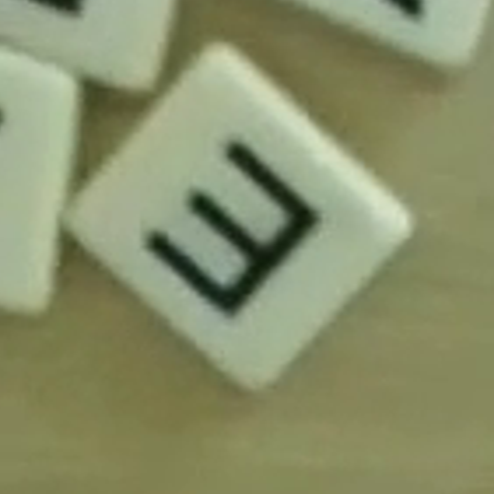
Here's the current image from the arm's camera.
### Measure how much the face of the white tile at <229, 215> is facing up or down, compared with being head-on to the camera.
Down by 13°

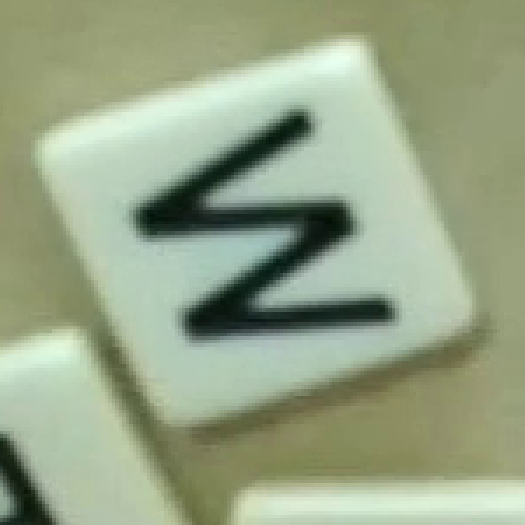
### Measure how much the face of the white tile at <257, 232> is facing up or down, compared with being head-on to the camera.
Down by 17°

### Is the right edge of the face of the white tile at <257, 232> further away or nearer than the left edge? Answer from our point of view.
Nearer

